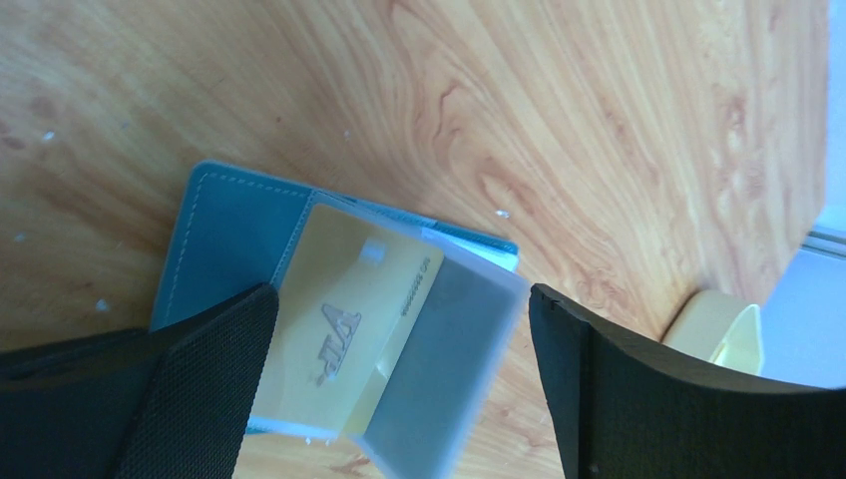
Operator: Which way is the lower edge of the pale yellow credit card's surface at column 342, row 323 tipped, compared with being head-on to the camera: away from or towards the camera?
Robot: away
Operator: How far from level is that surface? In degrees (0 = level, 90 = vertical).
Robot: 14°
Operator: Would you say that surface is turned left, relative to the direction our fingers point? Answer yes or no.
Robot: no
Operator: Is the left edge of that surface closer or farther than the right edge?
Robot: closer
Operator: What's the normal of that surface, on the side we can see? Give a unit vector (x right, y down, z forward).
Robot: x=0.38, y=0.25, z=-0.89
